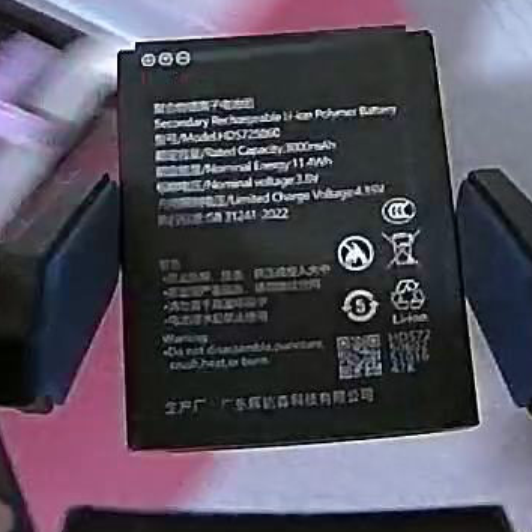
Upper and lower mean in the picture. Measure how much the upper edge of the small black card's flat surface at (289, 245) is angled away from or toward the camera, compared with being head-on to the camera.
Away from the camera by 9 degrees.
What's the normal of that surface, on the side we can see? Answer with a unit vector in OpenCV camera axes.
x=-0.02, y=-0.14, z=-0.99
